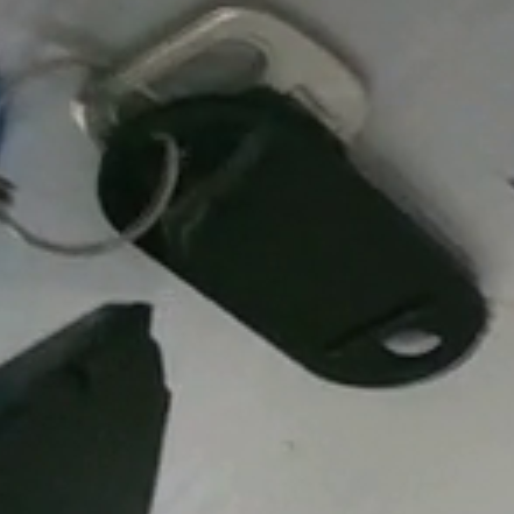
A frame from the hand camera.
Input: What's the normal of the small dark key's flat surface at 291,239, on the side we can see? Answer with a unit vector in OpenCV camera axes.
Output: [0.01, 0.73, -0.69]
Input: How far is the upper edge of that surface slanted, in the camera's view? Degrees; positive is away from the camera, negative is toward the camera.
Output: -46
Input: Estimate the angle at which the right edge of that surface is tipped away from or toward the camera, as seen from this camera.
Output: away from the camera by 2 deg
